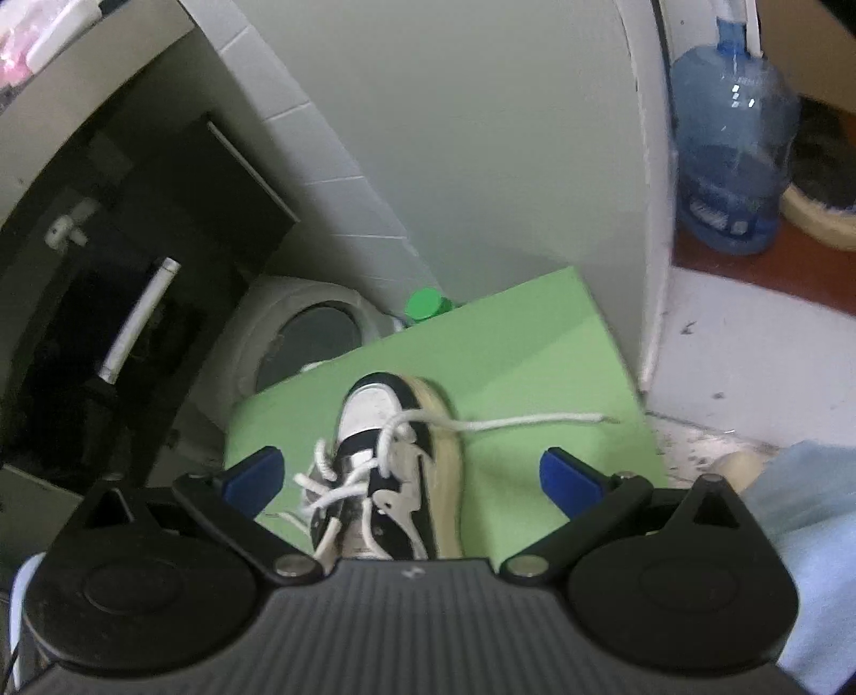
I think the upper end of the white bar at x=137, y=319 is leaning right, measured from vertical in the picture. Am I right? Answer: Yes
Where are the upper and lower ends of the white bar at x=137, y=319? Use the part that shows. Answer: x=174, y=260 and x=105, y=381
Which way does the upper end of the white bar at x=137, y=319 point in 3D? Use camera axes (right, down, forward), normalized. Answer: (0.43, -0.85, 0.30)
